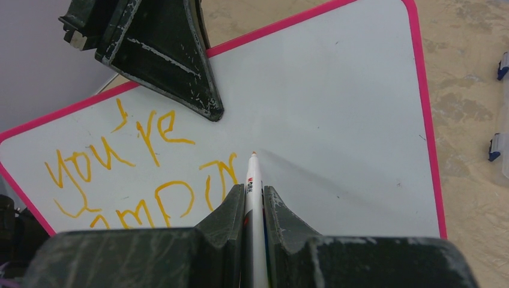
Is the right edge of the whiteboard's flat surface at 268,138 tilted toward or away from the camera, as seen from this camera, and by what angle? 0°
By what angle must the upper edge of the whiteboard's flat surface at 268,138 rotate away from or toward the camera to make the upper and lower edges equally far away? turn it away from the camera by 17°
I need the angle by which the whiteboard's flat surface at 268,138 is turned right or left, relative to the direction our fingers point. left by 2°
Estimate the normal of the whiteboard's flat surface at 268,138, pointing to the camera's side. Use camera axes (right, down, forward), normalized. (-0.04, 0.32, -0.95)
